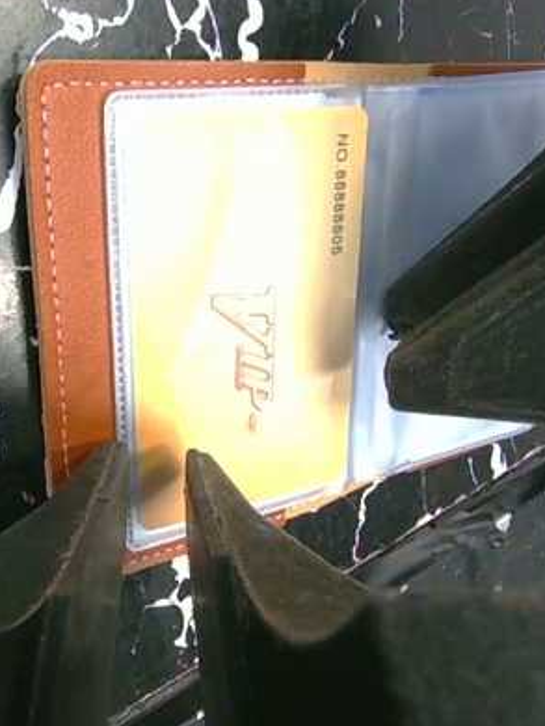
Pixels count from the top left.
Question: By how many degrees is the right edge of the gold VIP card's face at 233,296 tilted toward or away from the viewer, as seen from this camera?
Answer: Away from the viewer by 31 deg.

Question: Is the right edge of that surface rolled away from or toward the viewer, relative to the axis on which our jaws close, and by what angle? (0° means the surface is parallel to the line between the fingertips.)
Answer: Away from the viewer by 25 deg.

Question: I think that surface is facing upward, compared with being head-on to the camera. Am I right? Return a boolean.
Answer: False

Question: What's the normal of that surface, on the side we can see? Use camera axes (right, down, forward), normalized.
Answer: [0.55, 0.28, -0.79]

